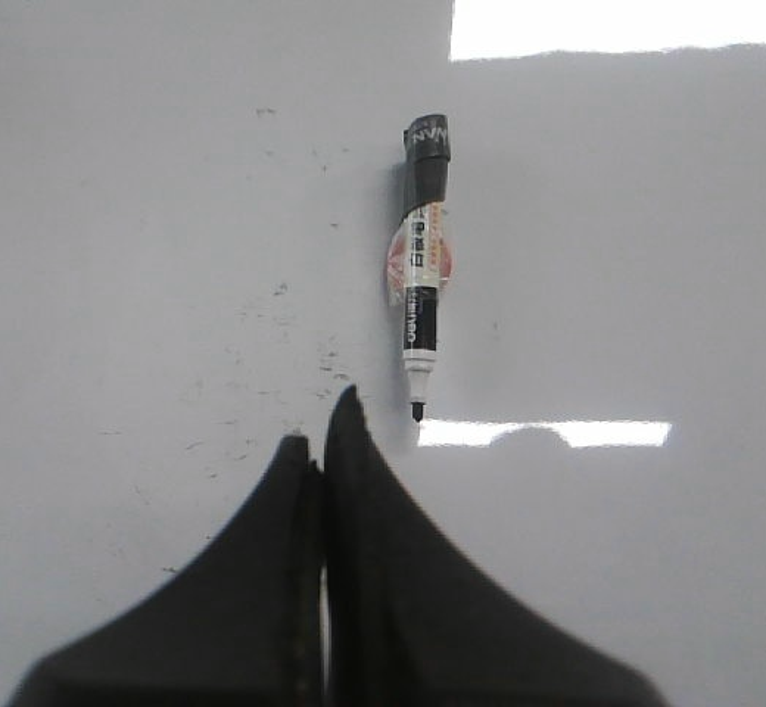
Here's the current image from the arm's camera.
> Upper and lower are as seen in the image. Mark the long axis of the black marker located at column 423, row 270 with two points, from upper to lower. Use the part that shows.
column 429, row 115 and column 417, row 420
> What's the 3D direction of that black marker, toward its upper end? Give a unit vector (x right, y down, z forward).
x=0.05, y=-0.99, z=0.13
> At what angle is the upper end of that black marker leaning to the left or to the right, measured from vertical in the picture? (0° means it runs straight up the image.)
2 degrees right
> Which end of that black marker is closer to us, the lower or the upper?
Lower
